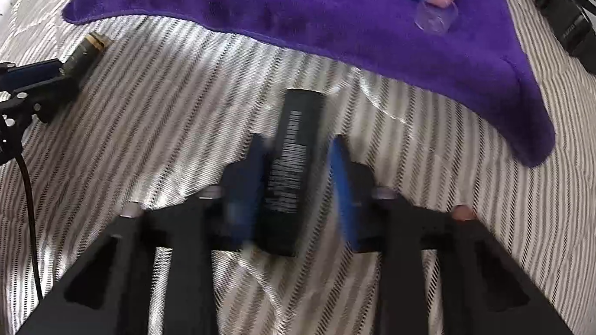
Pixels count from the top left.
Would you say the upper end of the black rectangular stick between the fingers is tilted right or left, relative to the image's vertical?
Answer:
right
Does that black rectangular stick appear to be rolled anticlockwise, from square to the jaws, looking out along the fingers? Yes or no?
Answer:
no
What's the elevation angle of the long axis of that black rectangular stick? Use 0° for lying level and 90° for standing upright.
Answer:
2°
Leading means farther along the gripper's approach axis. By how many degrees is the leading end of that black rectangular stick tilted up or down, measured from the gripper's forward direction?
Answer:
up by 46°
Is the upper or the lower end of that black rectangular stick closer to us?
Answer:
lower
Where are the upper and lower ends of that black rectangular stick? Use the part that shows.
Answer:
column 305, row 89 and column 273, row 255
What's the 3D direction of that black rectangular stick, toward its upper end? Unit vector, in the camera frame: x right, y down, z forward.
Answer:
[0.18, -0.97, 0.16]
